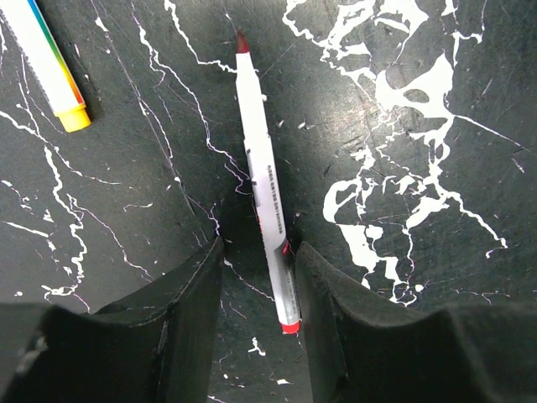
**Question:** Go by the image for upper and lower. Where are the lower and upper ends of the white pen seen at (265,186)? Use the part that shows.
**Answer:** (290,333) and (239,32)

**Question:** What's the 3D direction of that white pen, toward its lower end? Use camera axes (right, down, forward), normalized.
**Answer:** [0.15, 0.89, 0.44]

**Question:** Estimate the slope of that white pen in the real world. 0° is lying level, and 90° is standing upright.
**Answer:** 1°

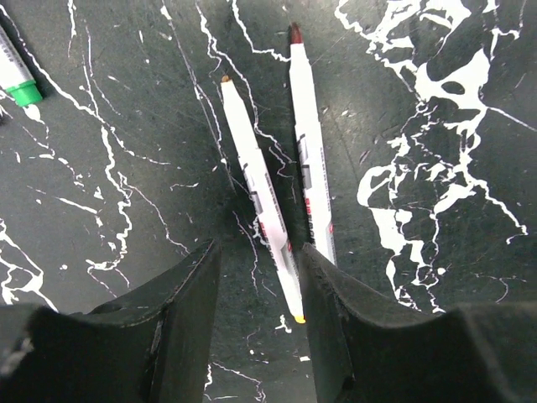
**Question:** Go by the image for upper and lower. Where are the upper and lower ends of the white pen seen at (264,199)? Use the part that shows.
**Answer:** (224,76) and (303,322)

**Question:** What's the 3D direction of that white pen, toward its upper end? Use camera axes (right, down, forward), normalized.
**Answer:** [-0.26, -0.84, -0.47]

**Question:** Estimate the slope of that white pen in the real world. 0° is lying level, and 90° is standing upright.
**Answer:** 0°

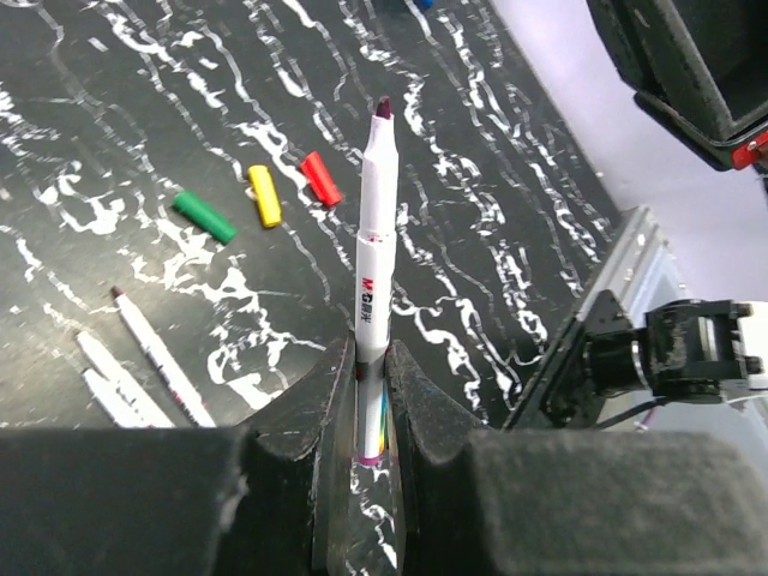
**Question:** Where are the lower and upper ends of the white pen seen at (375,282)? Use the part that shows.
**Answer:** (367,464) and (384,97)

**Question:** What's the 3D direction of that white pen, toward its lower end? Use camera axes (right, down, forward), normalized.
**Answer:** [-0.05, 0.89, 0.46]

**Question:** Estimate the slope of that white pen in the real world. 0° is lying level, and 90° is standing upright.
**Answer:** 37°

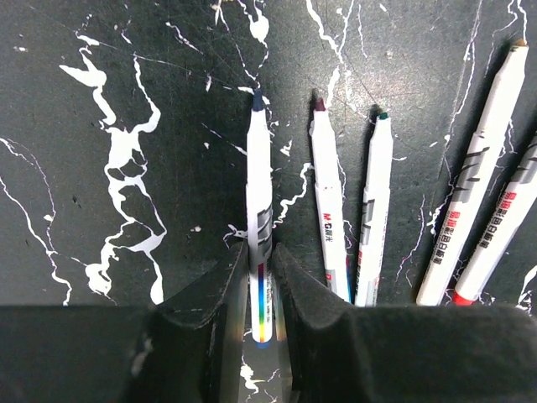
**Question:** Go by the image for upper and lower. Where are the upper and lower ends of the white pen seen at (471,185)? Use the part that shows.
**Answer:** (523,39) and (427,308)

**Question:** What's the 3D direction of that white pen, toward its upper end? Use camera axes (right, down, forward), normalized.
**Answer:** [-0.02, -0.85, -0.53]

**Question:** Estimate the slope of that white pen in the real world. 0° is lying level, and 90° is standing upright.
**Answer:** 2°

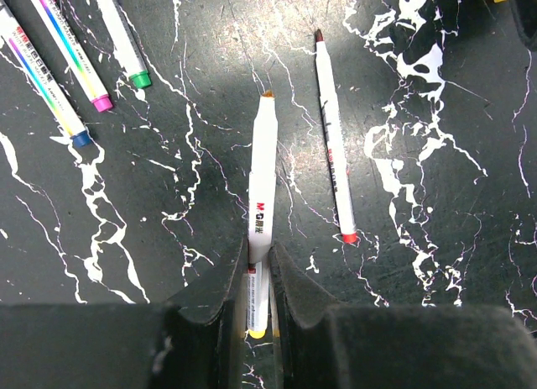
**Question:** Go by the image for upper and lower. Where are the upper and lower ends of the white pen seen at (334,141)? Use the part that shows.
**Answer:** (318,29) and (349,243)

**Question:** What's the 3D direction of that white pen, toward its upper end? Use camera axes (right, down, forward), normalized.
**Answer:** [-0.21, -0.92, -0.33]

